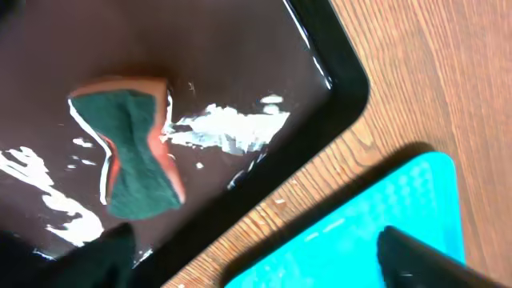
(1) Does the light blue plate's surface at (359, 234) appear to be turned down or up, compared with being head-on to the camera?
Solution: Down
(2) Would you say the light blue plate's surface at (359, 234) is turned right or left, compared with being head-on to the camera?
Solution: Right
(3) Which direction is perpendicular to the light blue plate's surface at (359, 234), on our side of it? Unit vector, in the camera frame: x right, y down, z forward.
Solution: (0.29, 0.40, -0.87)
